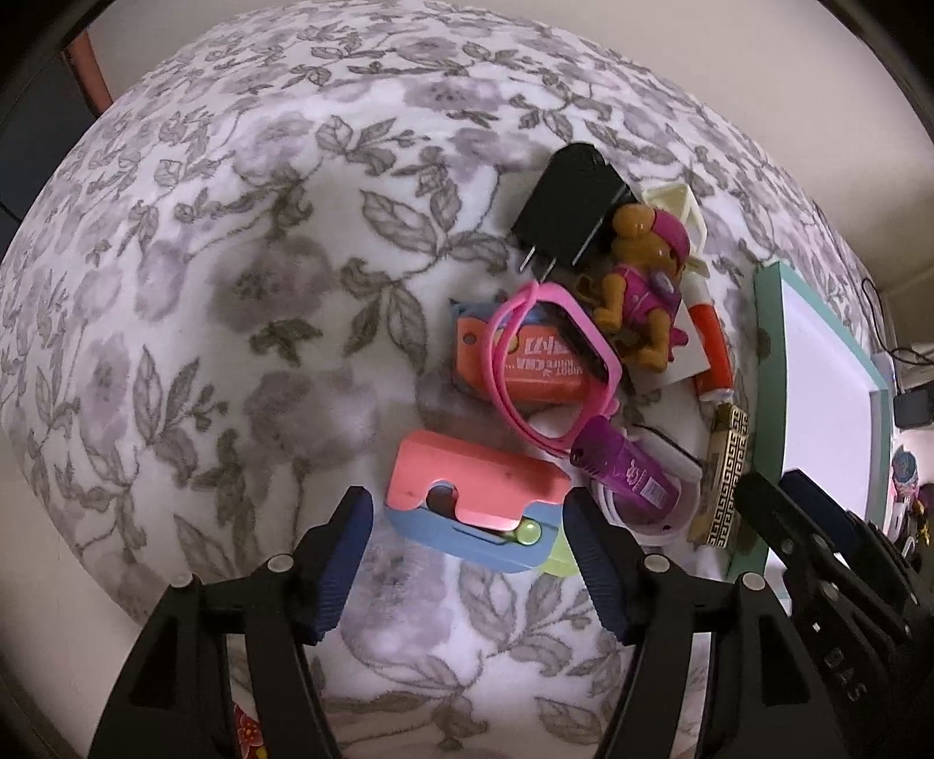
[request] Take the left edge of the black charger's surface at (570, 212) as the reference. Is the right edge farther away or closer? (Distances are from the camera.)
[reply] closer
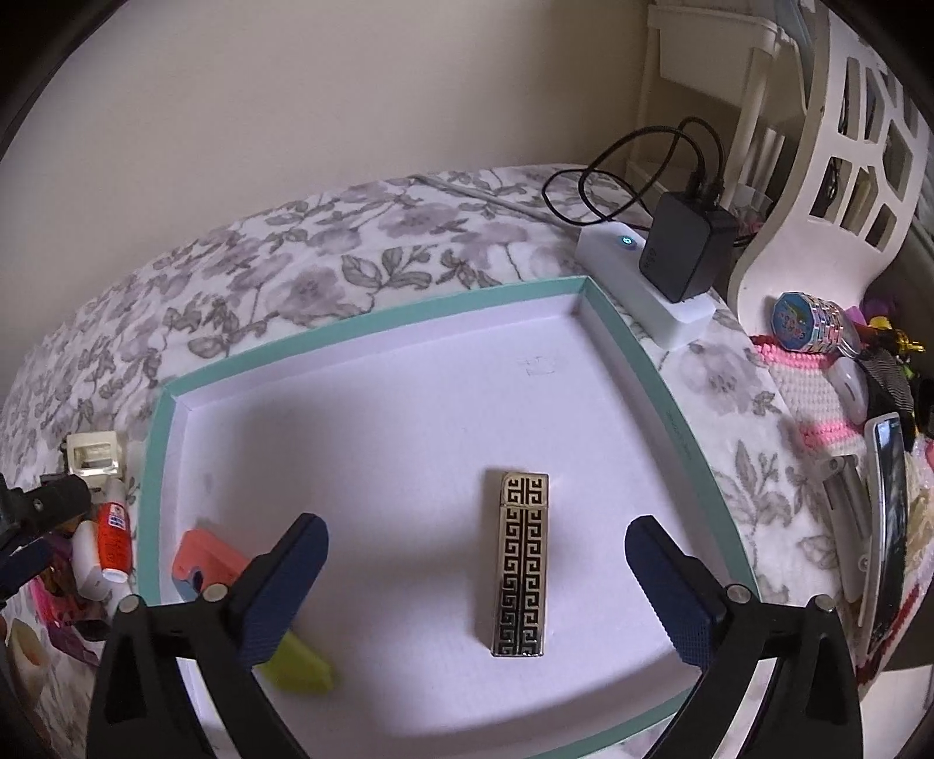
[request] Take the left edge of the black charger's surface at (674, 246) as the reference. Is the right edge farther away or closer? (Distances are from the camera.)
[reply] closer
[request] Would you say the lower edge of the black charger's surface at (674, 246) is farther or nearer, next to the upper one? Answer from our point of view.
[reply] farther
